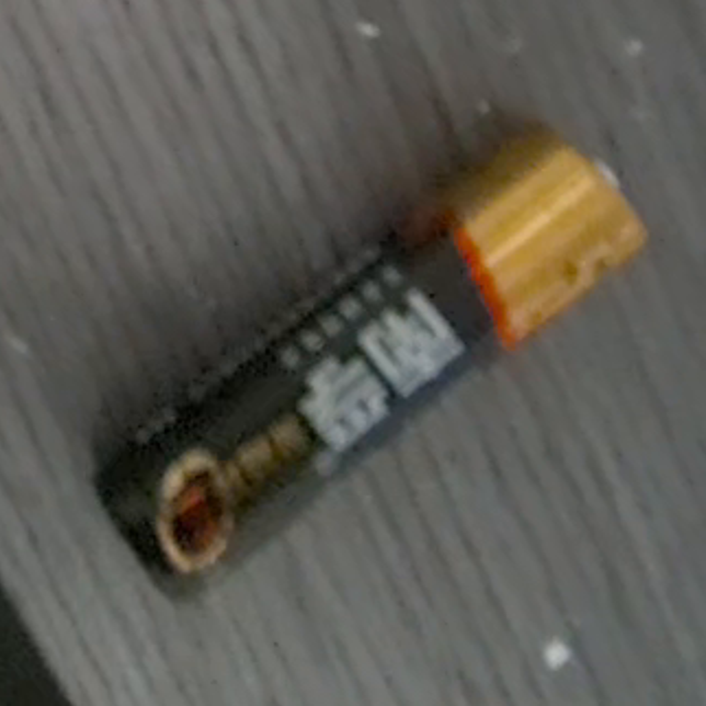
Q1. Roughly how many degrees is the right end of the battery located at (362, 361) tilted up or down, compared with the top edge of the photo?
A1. 40 degrees up.

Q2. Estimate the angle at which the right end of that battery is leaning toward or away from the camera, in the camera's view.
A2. 1 degree away.

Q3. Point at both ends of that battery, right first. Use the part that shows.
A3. (599, 165) and (131, 552)

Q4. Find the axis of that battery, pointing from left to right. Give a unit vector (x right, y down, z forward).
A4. (0.77, -0.64, 0.02)

